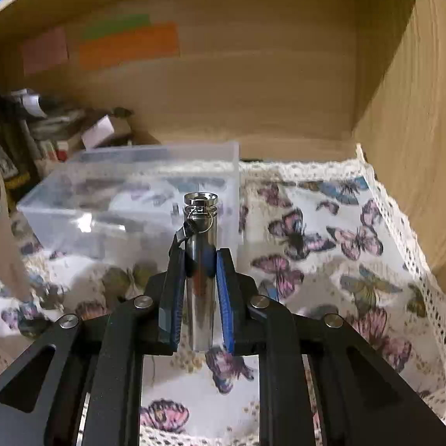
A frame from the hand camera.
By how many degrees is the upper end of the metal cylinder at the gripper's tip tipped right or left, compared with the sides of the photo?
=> right by 1°
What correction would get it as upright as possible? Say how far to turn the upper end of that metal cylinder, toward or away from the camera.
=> turn it toward the camera by 37°
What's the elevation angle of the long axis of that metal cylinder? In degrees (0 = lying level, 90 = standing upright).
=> 52°
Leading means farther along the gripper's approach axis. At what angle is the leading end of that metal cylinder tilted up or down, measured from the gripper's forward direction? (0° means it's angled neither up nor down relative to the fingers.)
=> up by 73°
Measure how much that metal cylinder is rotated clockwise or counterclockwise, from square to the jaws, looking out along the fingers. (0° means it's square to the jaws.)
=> clockwise by 1°
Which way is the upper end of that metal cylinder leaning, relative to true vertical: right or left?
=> right
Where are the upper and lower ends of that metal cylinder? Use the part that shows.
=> [204, 192] and [200, 351]
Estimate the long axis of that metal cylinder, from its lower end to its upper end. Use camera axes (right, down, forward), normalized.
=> (0.02, -1.00, -0.07)
